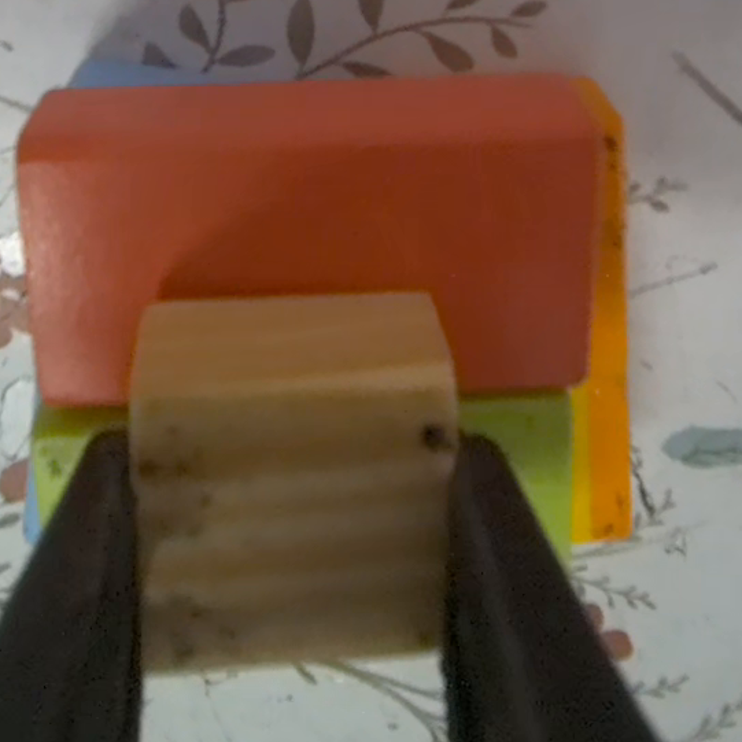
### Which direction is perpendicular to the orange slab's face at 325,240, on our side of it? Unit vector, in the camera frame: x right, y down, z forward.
[0.08, 0.60, -0.80]

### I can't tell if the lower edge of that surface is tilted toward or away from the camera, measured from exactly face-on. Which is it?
Away

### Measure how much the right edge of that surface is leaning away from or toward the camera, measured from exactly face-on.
Away by 3°

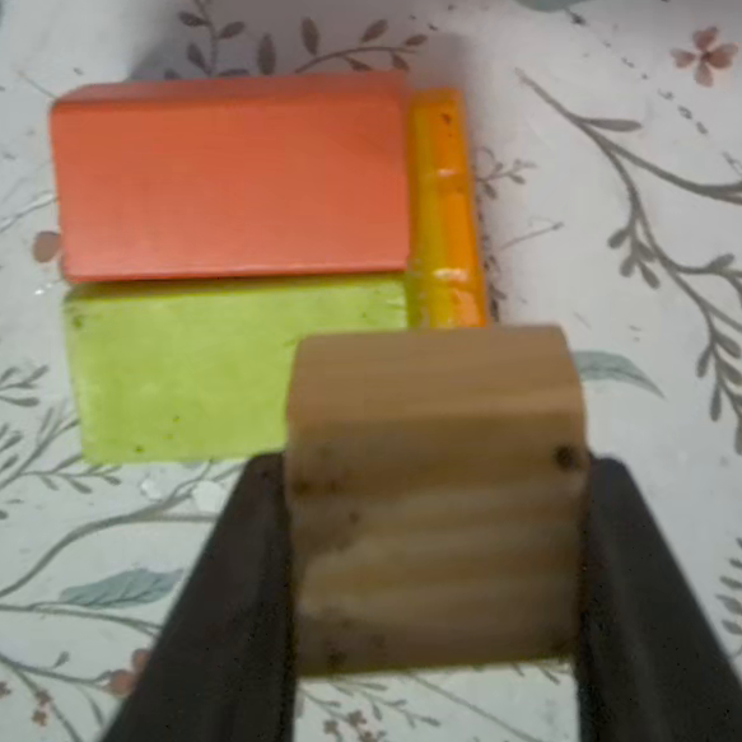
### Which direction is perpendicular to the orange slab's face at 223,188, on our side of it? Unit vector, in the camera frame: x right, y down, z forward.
[-0.12, 0.49, -0.87]

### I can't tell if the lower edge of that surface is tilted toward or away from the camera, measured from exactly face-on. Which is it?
Away

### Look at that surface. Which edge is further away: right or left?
Left

